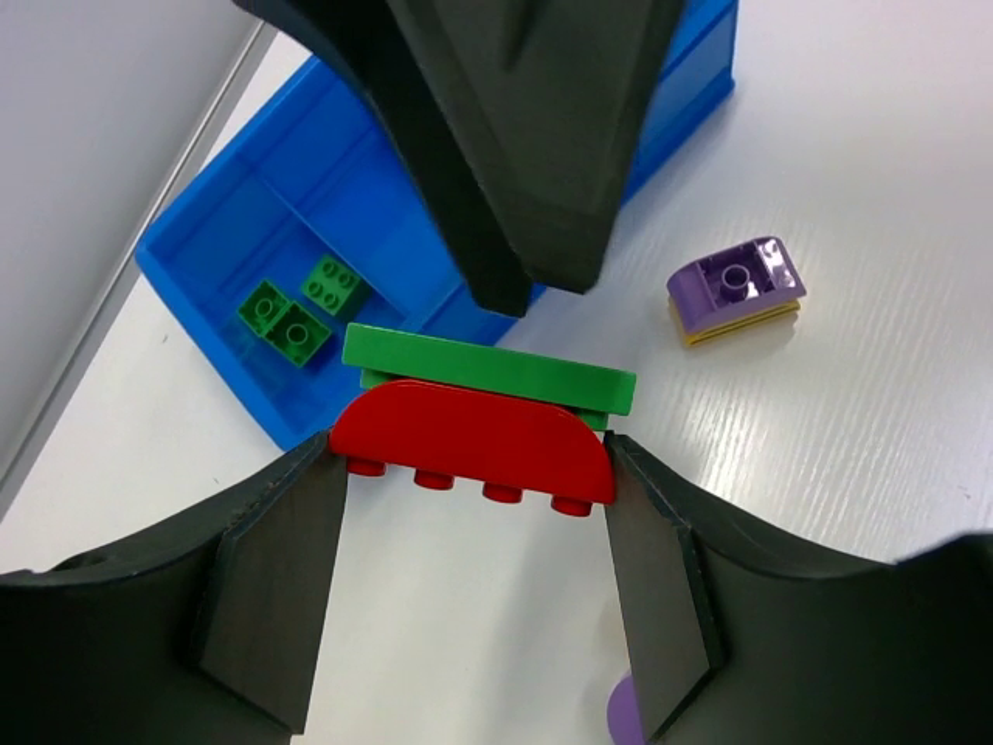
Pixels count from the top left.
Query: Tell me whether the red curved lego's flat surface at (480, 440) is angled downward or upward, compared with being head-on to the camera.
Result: down
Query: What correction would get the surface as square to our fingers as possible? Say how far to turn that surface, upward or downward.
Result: turn it 43° down
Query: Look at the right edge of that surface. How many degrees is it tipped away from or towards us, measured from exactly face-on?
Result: 5° towards
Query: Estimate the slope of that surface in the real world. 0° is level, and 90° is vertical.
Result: 28°
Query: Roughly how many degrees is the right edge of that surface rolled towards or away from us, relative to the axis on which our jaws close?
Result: 3° towards
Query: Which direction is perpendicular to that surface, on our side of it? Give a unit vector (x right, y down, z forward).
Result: (-0.06, 0.12, -0.99)
